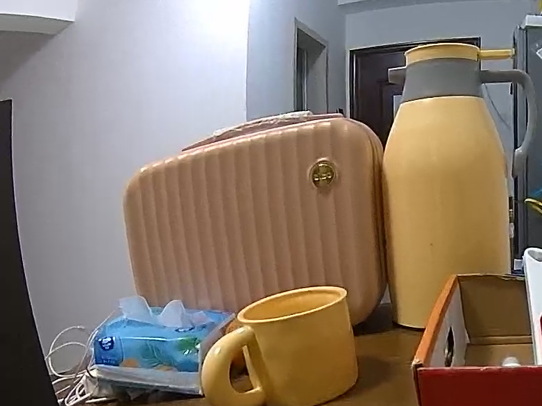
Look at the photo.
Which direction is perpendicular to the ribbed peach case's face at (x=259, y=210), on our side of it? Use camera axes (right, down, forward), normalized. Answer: (-0.32, 0.06, -0.94)
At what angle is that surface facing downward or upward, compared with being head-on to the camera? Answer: 5 degrees downward.
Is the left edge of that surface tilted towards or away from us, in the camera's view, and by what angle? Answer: 20 degrees away from us.
